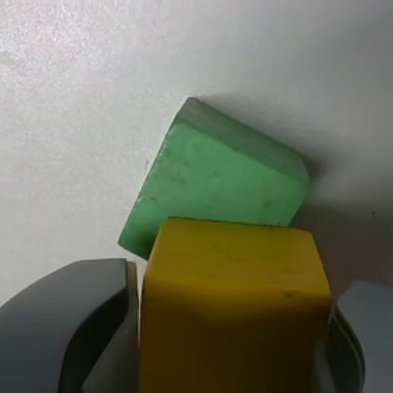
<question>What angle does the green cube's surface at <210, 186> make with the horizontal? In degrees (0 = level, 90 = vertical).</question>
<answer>1 degree</answer>
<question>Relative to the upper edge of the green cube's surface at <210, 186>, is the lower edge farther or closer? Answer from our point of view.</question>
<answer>Farther</answer>
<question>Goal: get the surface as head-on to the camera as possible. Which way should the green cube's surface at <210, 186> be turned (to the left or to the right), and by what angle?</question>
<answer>Turn it right by 2 degrees</answer>
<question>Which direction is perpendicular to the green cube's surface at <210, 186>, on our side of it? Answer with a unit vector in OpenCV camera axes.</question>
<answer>x=-0.06, y=0.25, z=-0.97</answer>
